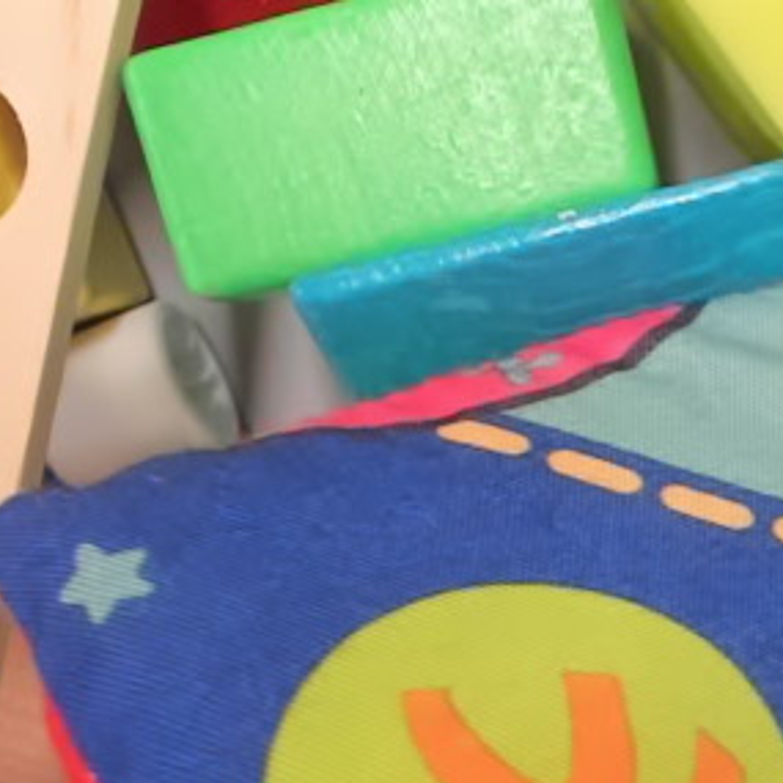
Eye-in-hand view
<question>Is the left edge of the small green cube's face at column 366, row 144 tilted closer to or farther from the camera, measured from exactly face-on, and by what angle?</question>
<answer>Farther from the camera by 11 degrees.</answer>
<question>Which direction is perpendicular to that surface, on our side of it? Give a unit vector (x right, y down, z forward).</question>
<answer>(-0.18, 0.03, -0.98)</answer>
